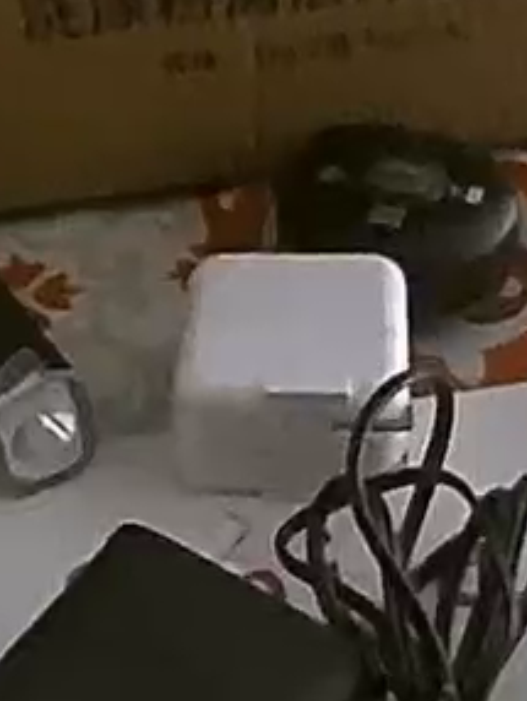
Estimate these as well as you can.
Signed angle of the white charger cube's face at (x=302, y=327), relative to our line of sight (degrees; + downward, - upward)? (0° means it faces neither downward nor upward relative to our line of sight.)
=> -48
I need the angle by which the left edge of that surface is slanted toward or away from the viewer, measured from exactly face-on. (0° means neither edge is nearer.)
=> 0°
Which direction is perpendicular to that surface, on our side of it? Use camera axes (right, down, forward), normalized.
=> [-0.02, -0.73, -0.68]
